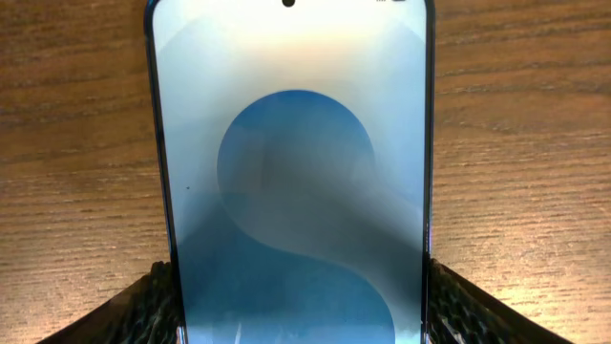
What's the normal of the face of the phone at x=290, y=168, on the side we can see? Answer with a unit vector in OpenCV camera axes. x=0.03, y=0.13, z=-0.99
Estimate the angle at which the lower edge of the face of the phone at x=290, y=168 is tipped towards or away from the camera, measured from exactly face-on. 7° away.
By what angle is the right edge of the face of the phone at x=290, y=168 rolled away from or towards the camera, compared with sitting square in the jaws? 2° away.
